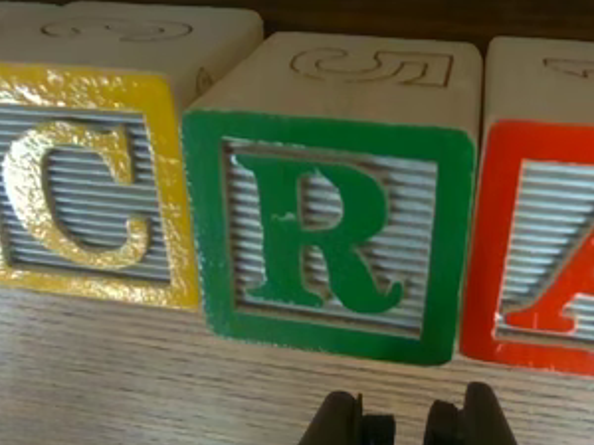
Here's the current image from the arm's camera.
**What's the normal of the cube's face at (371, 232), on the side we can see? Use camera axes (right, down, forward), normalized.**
x=-0.27, y=0.51, z=-0.82

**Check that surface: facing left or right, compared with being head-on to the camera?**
left

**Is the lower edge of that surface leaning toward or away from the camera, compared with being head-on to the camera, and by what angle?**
32 deg away

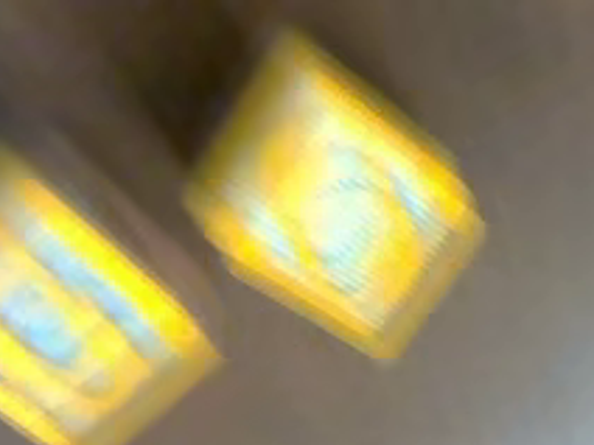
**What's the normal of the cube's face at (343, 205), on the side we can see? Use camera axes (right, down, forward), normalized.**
x=0.05, y=0.24, z=-0.97

